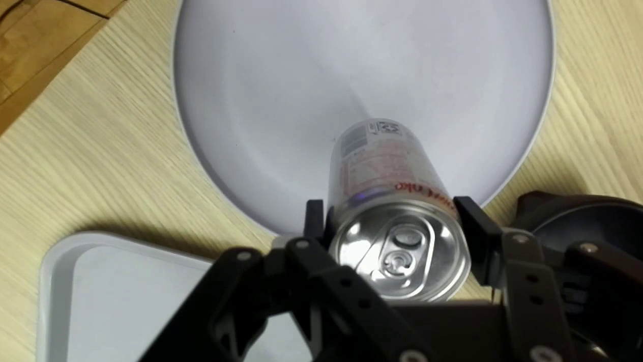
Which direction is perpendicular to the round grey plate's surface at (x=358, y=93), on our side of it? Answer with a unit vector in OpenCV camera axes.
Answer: (-0.03, 0.33, -0.94)
